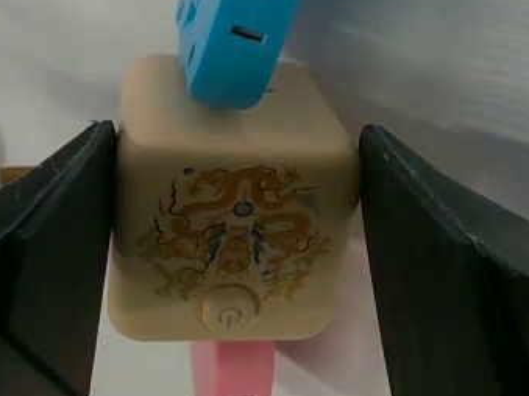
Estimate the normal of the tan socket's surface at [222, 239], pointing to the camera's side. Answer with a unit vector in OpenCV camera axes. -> x=0.12, y=0.50, z=-0.86
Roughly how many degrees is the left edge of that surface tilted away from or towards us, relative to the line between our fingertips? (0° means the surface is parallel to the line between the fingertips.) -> towards us by 6 degrees
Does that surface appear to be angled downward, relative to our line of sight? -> yes
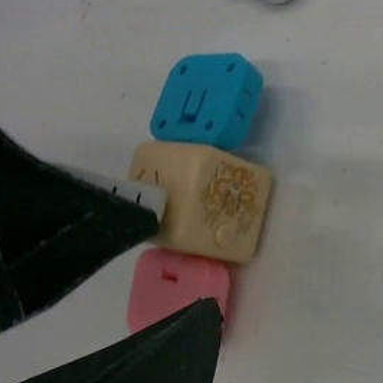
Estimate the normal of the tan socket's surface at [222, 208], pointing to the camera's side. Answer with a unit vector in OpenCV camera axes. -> x=0.64, y=0.07, z=-0.76
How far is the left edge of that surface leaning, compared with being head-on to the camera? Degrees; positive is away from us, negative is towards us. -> -43
